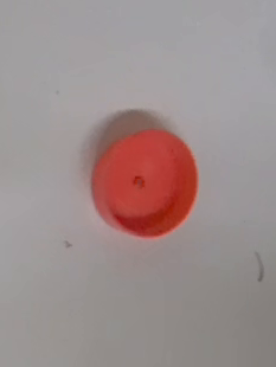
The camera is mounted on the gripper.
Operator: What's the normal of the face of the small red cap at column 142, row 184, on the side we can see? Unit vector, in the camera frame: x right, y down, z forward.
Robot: (0.39, 0.02, -0.92)
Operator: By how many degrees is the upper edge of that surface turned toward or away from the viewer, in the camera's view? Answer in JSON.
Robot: {"direction": "toward", "degrees": 1}
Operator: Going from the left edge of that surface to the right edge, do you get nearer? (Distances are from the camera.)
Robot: No.
